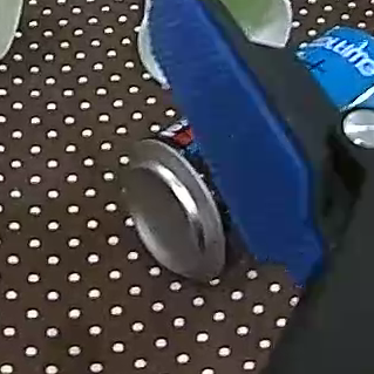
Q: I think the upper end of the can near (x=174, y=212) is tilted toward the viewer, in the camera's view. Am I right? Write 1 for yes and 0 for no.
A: 1
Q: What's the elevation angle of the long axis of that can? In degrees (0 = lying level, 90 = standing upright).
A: 34 degrees.
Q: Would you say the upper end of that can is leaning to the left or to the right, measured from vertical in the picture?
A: To the left.
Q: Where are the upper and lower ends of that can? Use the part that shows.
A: (x=140, y=140) and (x=207, y=283)
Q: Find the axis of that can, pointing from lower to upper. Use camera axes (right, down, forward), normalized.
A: [-0.44, -0.88, -0.20]
